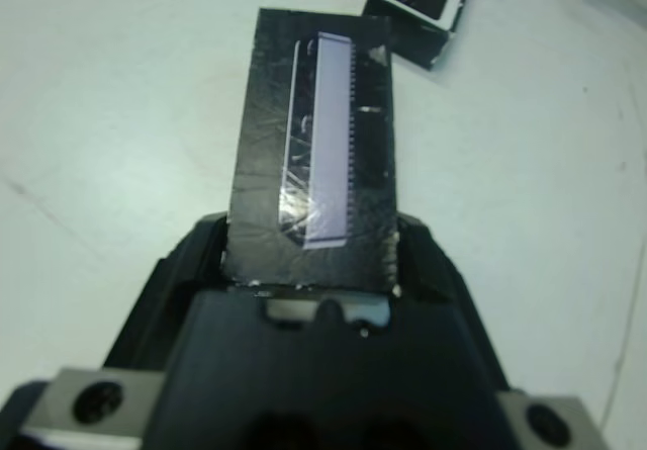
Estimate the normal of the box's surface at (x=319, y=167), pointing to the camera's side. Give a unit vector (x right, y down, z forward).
(0.07, -0.34, -0.94)

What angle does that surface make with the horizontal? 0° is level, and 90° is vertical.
11 deg.

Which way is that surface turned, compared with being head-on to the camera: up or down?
Up.

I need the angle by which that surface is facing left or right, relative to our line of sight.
4 deg right.

